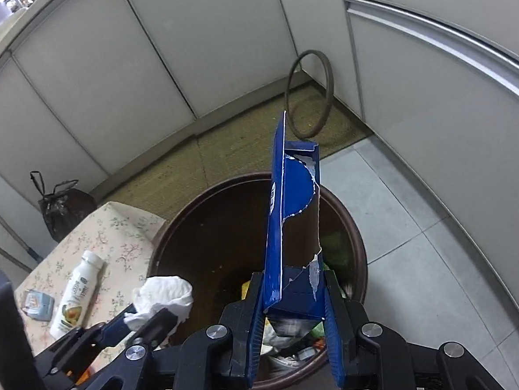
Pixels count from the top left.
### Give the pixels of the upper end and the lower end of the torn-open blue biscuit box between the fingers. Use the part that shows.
(299, 112) and (291, 335)

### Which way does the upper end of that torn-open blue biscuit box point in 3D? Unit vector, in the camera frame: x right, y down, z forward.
x=0.10, y=-0.88, z=0.47

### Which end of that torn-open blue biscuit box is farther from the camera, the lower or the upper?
upper

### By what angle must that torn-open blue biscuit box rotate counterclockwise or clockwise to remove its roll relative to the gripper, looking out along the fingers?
turn it counterclockwise by 3°

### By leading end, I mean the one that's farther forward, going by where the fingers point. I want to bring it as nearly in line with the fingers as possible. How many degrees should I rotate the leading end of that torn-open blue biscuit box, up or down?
turn it down by 50°

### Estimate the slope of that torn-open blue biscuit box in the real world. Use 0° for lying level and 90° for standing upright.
7°

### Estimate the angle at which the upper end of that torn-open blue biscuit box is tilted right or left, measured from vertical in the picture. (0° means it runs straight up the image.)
right by 2°

